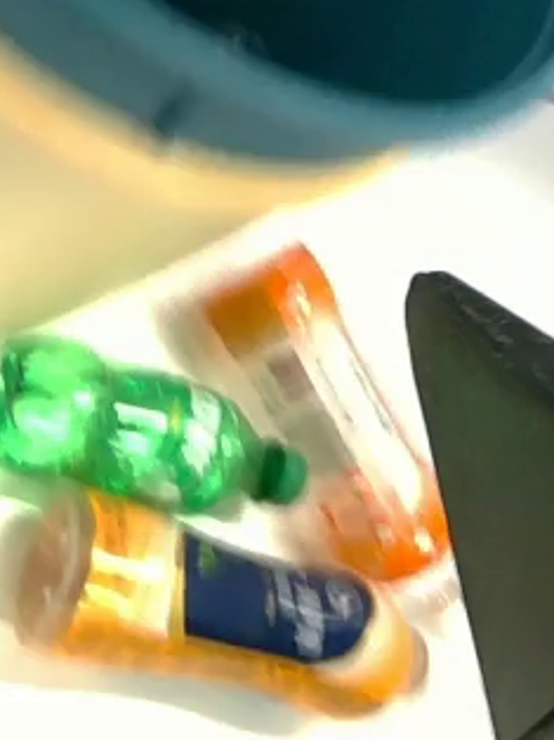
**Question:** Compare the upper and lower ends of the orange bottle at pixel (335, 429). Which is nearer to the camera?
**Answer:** the upper end

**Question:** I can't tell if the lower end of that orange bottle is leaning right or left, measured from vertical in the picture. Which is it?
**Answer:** right

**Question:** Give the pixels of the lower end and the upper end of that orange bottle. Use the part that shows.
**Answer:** (432, 613) and (249, 264)

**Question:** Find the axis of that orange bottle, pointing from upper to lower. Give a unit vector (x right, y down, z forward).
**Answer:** (0.46, 0.88, 0.14)

